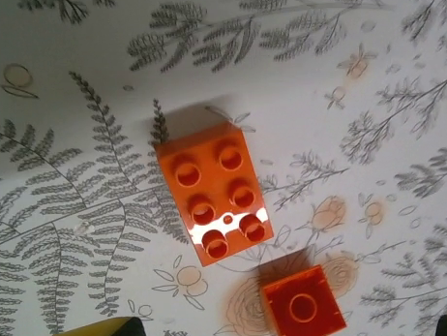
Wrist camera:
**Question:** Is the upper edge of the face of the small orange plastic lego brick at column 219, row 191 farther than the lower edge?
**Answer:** no

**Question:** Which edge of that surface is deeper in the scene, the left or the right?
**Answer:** the right edge

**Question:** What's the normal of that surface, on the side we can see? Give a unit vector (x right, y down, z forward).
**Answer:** (0.22, 0.26, -0.94)

